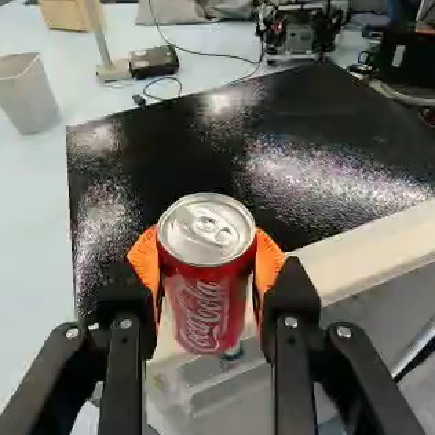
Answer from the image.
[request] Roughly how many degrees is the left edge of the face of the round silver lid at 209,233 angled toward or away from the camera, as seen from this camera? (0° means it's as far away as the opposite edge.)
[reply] 0 deg
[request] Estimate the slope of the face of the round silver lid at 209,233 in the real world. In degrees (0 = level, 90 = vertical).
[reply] 6 deg
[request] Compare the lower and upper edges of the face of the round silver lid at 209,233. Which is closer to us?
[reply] lower
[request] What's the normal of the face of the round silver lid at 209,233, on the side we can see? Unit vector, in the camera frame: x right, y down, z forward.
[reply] x=0.01, y=-0.67, z=-0.74
